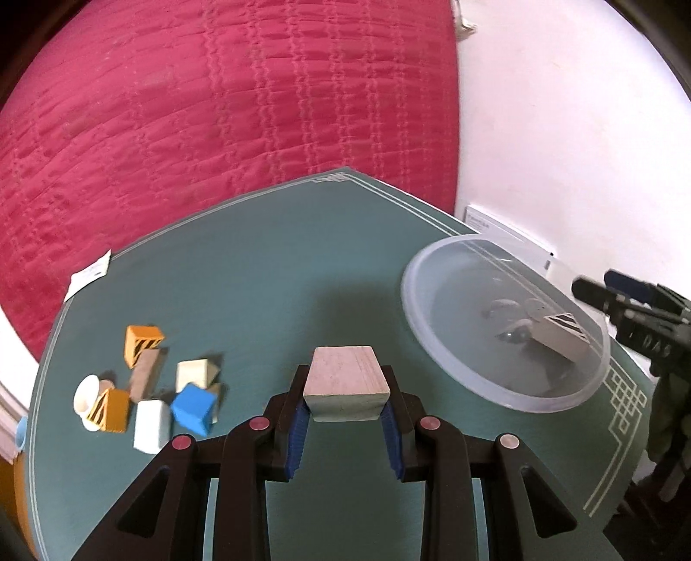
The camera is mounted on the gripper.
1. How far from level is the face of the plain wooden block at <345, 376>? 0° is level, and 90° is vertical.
27°
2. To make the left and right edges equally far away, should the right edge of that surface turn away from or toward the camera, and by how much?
turn it 1° toward the camera
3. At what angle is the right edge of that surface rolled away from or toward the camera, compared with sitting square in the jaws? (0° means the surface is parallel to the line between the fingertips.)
0°
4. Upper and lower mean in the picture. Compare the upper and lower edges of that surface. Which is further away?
upper
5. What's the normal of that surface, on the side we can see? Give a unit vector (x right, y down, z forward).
[0.01, -0.98, -0.22]
